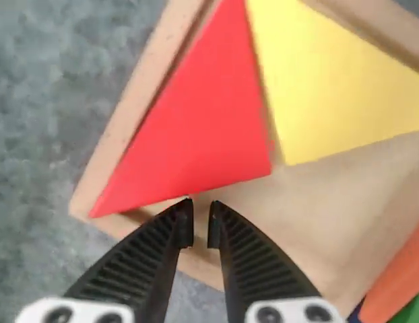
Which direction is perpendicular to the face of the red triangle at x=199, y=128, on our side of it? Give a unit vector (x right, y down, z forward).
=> x=-0.03, y=0.21, z=-0.98
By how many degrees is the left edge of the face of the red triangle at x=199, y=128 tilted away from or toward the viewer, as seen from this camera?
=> 4 degrees away.
